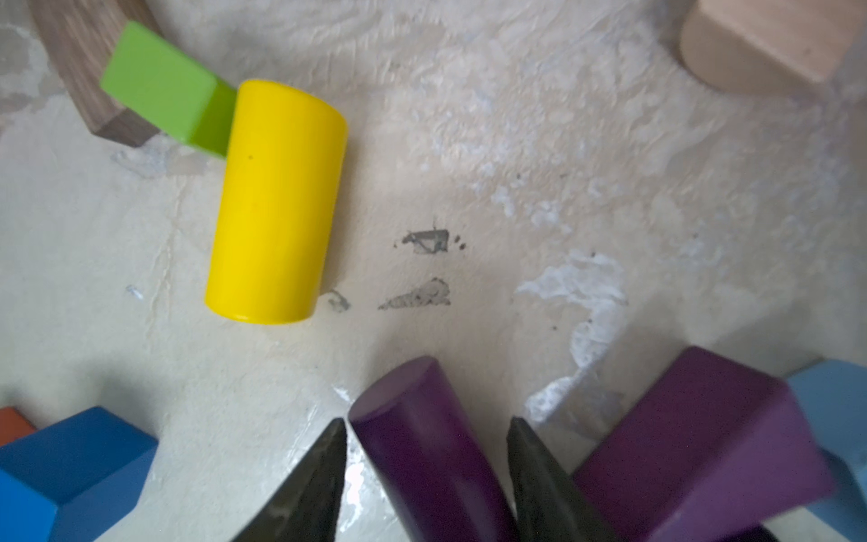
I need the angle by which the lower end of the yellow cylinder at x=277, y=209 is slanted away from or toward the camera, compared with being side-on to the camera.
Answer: Away by 3 deg
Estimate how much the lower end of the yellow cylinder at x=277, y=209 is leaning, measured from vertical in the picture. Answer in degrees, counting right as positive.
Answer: -10
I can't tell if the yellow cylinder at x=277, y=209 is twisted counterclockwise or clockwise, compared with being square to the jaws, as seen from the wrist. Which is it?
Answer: Clockwise
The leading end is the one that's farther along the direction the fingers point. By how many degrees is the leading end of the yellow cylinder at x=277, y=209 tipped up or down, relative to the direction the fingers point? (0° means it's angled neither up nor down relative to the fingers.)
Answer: Up by 70 deg
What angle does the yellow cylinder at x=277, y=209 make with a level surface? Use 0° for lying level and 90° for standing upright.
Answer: 2 deg
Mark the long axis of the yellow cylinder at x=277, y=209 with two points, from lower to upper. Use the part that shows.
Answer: x=257, y=323 and x=297, y=89
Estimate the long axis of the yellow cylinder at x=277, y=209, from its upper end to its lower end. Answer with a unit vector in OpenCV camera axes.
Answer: x=-0.23, y=0.97, z=0.11
